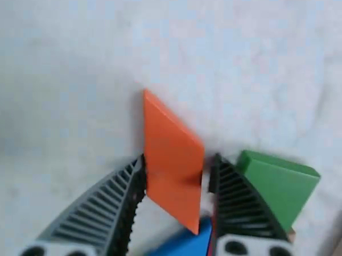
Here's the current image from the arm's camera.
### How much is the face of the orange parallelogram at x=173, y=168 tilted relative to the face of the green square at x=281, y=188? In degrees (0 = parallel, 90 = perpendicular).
5°

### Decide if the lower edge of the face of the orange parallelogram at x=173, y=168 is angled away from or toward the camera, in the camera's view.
away

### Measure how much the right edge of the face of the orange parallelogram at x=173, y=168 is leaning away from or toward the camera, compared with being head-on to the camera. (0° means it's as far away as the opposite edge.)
toward by 4°

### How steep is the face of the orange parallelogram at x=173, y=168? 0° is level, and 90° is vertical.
6°

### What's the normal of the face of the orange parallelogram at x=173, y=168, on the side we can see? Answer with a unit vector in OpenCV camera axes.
x=-0.07, y=0.41, z=-0.91

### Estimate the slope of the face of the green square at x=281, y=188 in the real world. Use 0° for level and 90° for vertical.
1°

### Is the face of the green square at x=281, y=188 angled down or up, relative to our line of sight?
down

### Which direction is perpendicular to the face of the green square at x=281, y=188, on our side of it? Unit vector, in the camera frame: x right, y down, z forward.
x=0.02, y=0.42, z=-0.91

